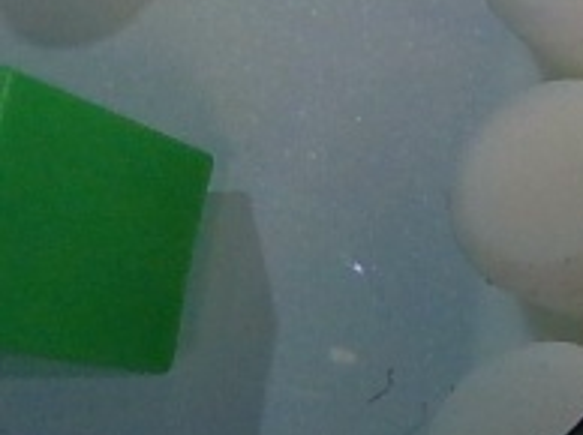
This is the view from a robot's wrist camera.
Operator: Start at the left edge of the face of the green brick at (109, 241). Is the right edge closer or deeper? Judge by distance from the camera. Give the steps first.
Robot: Normal (right, down, forward): (0.88, 0.02, -0.48)
Result: Deeper
